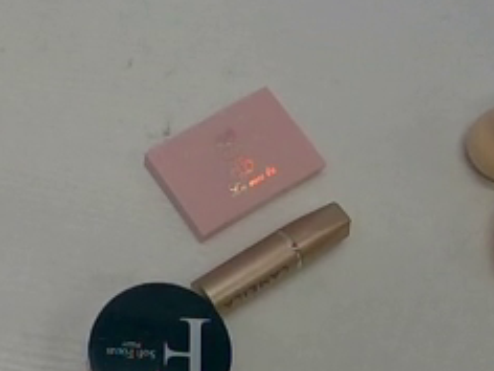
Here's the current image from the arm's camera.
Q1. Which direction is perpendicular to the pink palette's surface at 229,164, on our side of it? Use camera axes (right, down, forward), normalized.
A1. [0.21, -0.40, -0.89]

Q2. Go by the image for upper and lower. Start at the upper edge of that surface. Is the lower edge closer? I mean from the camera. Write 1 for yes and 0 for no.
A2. 1

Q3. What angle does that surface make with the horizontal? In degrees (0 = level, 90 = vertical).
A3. 2°.

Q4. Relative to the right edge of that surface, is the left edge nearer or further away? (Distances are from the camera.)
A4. Nearer.

